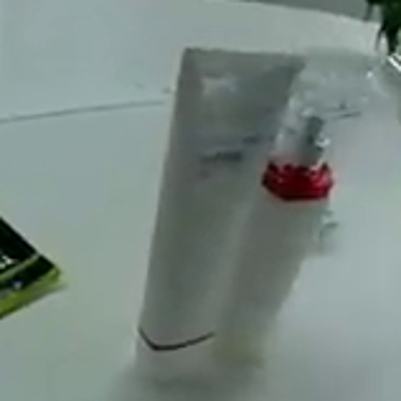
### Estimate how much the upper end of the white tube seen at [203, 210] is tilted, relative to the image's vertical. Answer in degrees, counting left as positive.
-13

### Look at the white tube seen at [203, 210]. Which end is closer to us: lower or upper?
The upper end.

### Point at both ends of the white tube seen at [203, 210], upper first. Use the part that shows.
[245, 42] and [166, 379]

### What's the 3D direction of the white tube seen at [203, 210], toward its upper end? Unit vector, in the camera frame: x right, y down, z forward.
x=0.19, y=-0.86, z=-0.48

